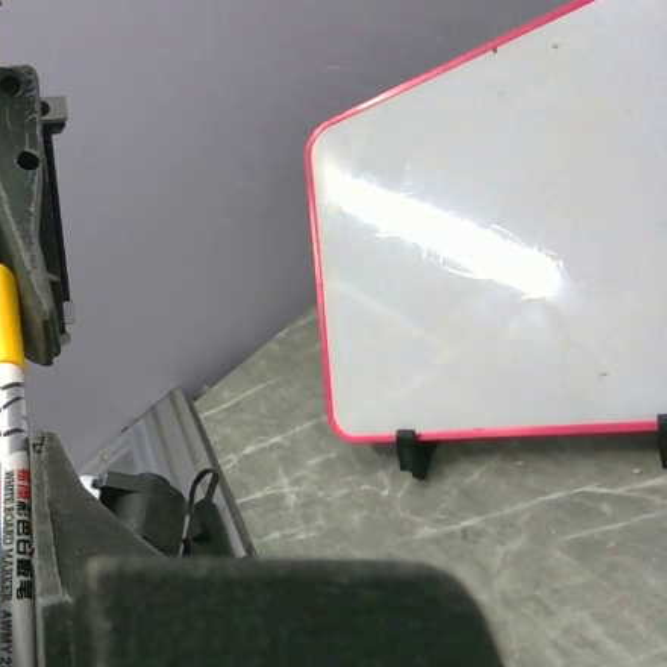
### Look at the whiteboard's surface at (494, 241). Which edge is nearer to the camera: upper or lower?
The lower edge.

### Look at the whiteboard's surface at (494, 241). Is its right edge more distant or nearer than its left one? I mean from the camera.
Nearer.

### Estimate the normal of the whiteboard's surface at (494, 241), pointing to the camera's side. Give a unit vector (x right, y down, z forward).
[-0.53, -0.10, -0.84]

